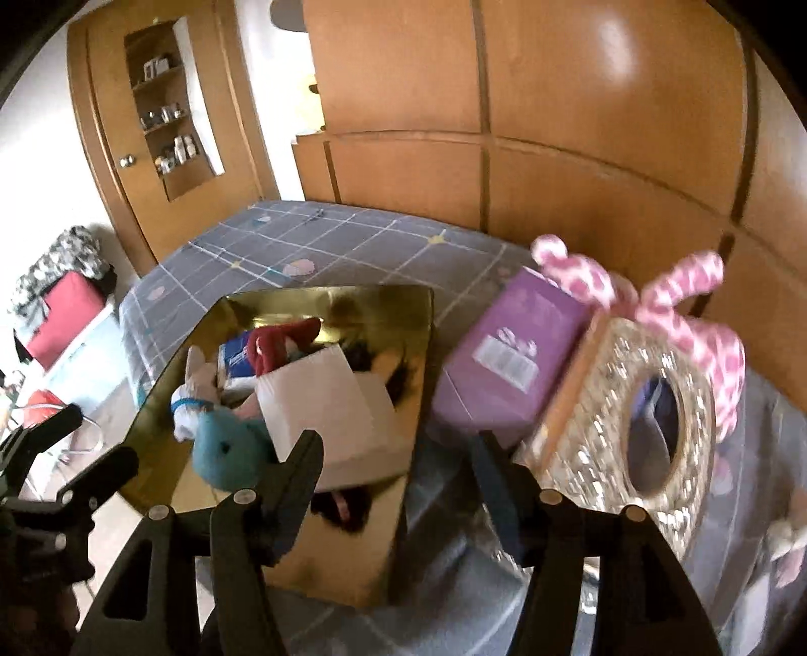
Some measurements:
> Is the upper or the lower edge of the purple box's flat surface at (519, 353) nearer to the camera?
lower
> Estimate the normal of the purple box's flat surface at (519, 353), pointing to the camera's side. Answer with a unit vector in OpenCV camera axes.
[0.04, -0.64, -0.77]
